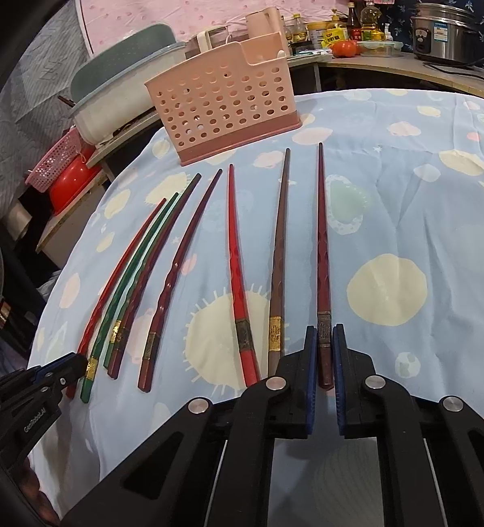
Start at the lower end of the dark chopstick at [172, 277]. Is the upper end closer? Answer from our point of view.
No.
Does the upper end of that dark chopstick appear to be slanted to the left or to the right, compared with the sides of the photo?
Right.
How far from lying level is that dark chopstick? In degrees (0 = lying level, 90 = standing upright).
2 degrees.
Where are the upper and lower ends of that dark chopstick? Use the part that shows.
[221, 169] and [143, 391]
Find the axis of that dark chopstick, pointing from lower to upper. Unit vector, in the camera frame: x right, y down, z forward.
[0.16, -0.77, 0.61]
